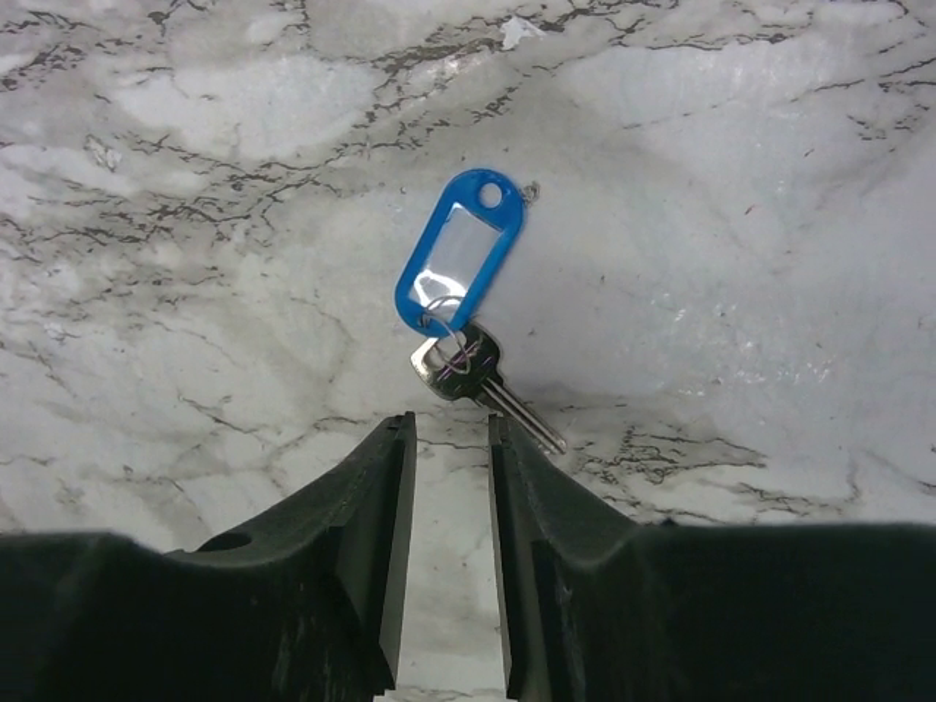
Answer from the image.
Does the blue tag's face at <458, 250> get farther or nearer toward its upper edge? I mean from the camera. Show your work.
Normal (right, down, forward): x=-0.22, y=0.37, z=-0.90
Result: Nearer
